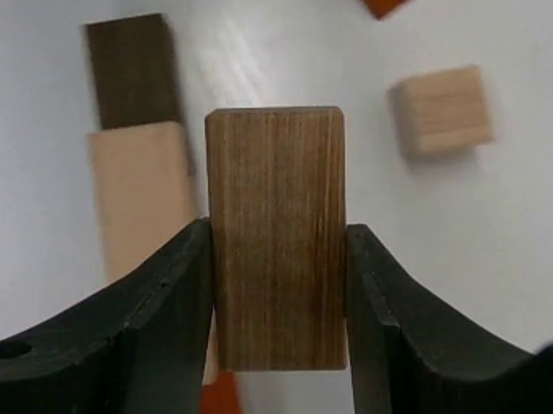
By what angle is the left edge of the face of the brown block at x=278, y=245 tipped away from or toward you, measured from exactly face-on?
0°
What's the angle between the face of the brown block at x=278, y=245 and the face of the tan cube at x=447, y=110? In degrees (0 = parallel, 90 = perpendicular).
8°
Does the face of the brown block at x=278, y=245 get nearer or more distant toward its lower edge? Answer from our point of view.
more distant
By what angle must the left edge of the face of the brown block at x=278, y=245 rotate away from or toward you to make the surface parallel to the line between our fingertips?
turn it 3° away from me
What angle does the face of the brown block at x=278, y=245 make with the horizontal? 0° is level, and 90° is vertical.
8°
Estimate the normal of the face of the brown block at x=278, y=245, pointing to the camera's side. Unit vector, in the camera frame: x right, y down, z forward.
(0.00, 0.18, -0.98)
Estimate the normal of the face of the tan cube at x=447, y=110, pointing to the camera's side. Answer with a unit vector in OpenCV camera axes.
(0.01, 0.04, -1.00)
